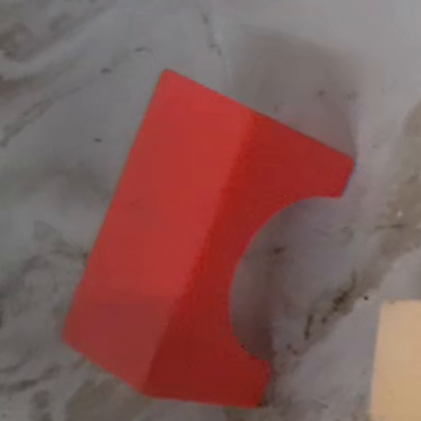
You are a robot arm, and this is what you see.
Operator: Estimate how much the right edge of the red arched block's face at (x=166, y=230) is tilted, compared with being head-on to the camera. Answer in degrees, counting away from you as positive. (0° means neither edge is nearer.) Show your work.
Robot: Normal (right, down, forward): (-0.75, -0.23, -0.62)
Result: -52
